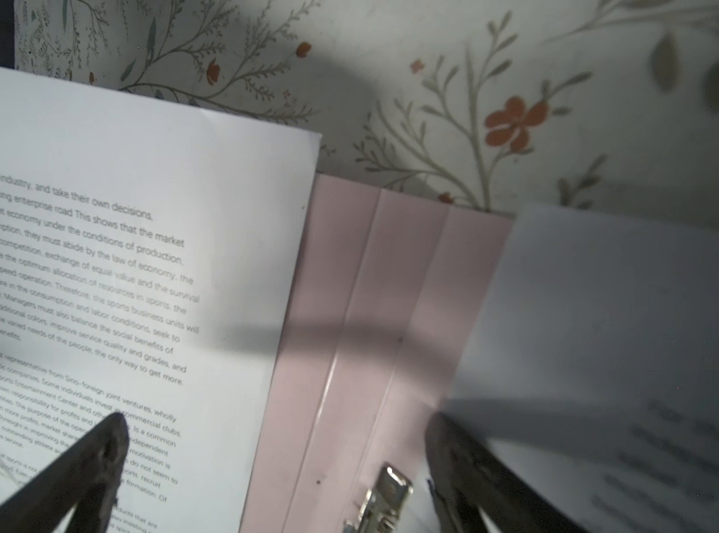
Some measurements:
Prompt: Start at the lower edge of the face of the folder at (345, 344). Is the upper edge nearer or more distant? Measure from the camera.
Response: Nearer.

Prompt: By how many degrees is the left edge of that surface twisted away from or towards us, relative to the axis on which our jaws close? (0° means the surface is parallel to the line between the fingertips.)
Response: Away from us by 14°.

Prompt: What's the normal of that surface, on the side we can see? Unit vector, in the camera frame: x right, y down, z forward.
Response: (0.02, 0.23, -0.97)

